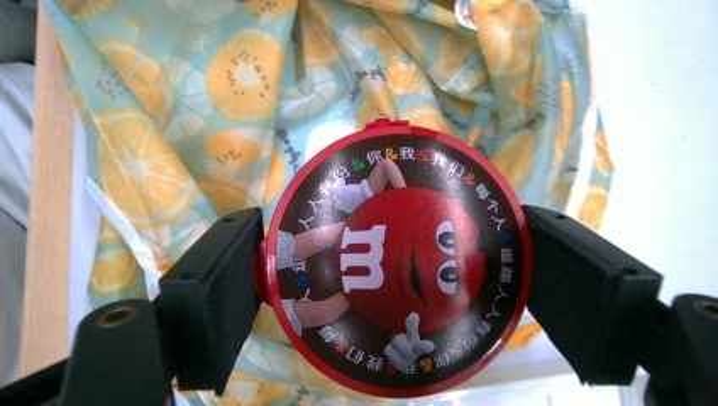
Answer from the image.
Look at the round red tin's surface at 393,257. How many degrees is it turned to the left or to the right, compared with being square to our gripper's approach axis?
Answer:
2 degrees to the right
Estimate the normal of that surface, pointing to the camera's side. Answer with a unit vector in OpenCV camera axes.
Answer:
x=0.04, y=-0.01, z=-1.00
